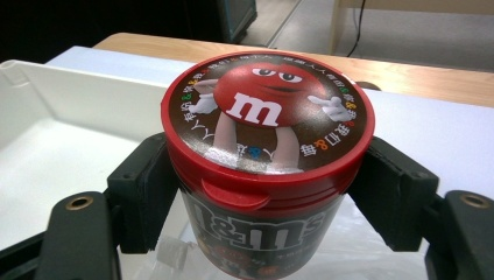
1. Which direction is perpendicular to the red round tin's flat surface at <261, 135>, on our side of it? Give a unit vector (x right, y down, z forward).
x=0.00, y=-0.64, z=-0.77
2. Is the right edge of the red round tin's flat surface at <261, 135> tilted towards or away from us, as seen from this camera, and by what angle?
Away from us by 4 degrees.
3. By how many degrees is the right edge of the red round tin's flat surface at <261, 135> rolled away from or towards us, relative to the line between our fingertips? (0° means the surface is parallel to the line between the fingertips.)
0 degrees.
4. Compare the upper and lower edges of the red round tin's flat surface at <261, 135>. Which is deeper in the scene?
The upper edge.
